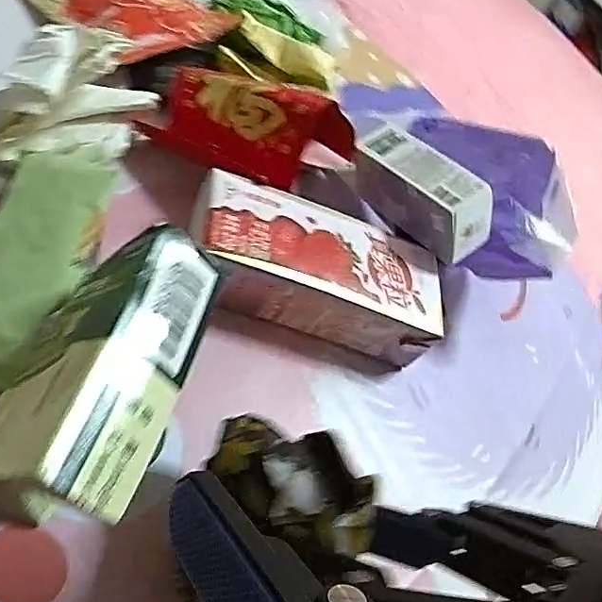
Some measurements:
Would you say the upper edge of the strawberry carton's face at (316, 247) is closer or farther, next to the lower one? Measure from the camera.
farther
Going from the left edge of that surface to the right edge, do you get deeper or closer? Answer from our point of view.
deeper
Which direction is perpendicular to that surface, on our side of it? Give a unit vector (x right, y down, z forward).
x=0.43, y=-0.51, z=-0.74
